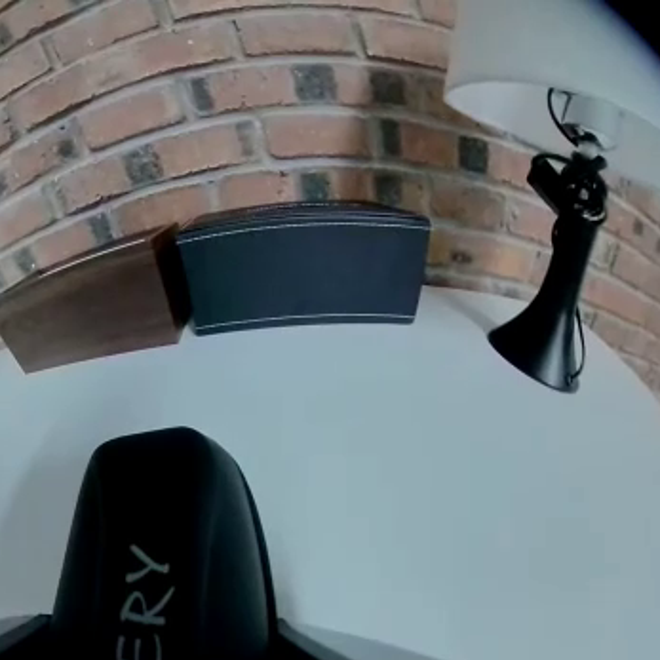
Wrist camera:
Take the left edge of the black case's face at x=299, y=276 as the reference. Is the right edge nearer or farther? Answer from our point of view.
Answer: Farther.
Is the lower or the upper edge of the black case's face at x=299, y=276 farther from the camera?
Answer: The lower edge.
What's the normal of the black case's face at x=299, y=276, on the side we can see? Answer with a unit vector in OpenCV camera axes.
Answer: [0.22, 0.48, -0.85]
